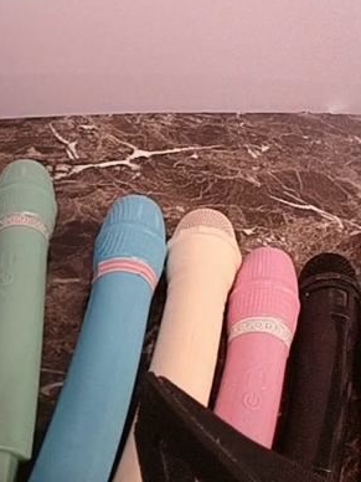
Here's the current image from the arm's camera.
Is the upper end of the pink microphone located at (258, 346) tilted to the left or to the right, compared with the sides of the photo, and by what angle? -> Right by 7°
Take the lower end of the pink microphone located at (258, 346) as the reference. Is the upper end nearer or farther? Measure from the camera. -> Farther
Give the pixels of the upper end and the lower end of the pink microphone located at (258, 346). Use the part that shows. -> (265, 247) and (240, 444)
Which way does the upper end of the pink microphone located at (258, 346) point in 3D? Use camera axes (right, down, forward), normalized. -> x=0.15, y=-0.70, z=0.70
